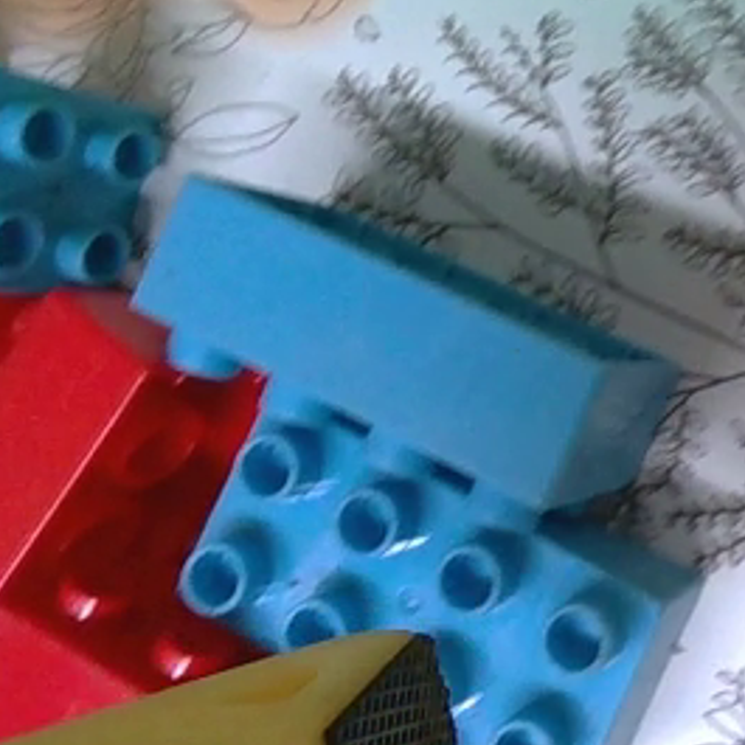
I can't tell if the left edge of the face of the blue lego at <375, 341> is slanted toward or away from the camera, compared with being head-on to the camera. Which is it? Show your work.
Normal (right, down, forward): [-0.52, 0.00, -0.85]
Result: away from the camera

